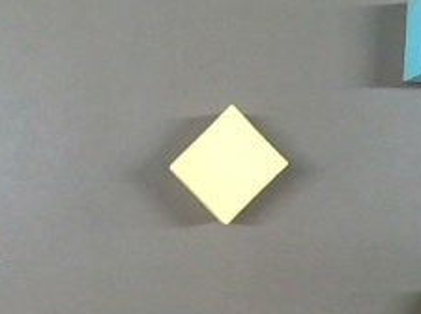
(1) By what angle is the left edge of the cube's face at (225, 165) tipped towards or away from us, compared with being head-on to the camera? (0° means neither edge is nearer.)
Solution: 4 deg towards us
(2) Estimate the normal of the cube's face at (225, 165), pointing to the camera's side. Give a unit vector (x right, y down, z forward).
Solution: x=0.05, y=-0.06, z=-1.00
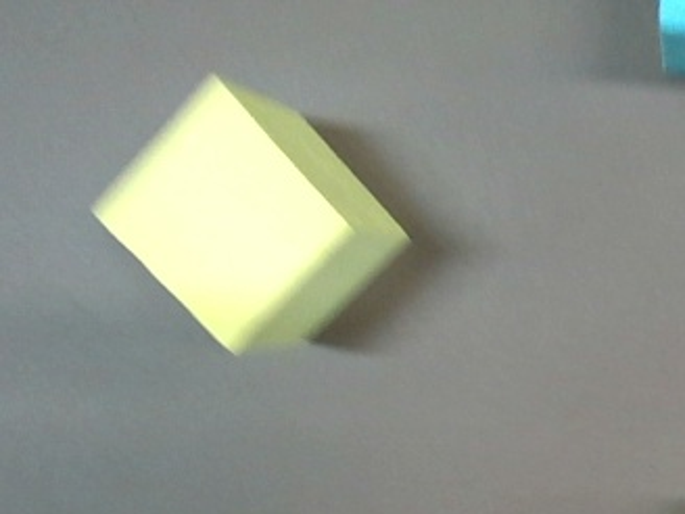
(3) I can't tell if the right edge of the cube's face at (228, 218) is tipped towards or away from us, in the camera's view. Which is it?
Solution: towards us
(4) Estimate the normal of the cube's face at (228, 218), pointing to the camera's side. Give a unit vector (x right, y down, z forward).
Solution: x=-0.39, y=-0.03, z=-0.92
